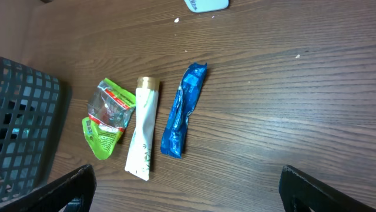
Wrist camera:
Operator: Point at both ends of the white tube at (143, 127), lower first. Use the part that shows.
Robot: (137, 180) and (150, 77)
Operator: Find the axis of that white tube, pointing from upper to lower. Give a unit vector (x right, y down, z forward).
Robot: [-0.12, 0.99, -0.03]
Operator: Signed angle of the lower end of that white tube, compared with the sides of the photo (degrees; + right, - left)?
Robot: -7
